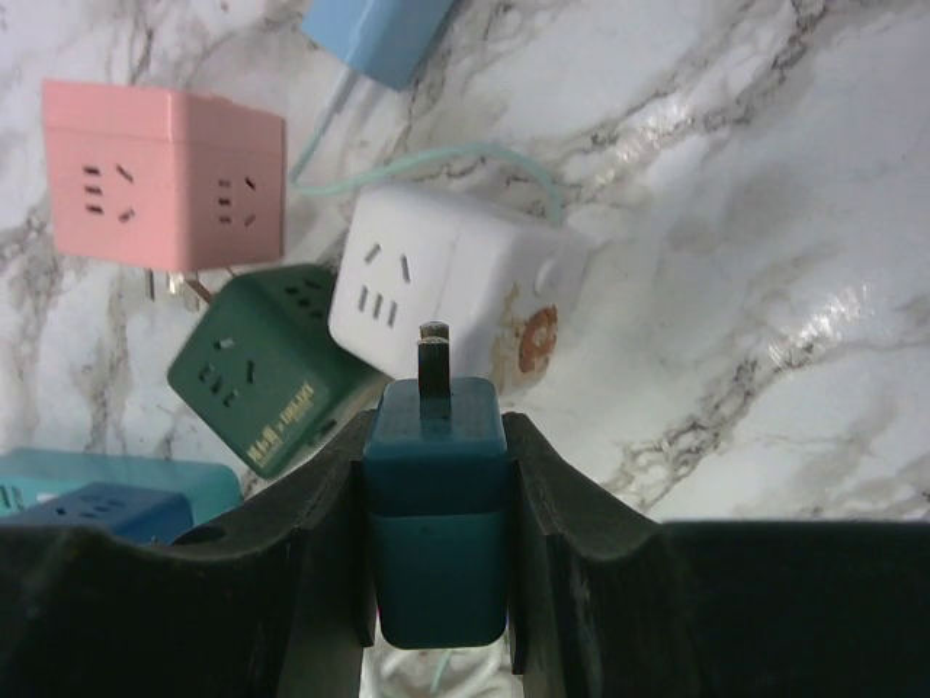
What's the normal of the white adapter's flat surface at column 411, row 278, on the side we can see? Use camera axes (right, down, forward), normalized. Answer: x=-0.47, y=0.11, z=-0.88
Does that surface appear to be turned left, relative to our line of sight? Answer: yes
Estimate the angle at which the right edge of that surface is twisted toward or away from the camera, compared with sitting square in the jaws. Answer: toward by 27°
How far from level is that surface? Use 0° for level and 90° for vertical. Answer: 12°
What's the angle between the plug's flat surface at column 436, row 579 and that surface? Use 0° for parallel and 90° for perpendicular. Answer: 30°
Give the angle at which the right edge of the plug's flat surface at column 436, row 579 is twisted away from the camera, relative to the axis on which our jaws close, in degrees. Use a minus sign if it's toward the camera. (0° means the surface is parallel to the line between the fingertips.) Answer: 2
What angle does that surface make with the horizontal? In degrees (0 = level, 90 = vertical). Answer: 18°
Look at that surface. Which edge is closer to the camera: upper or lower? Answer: upper
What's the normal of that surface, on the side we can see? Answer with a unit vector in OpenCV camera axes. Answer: x=0.02, y=0.25, z=-0.97
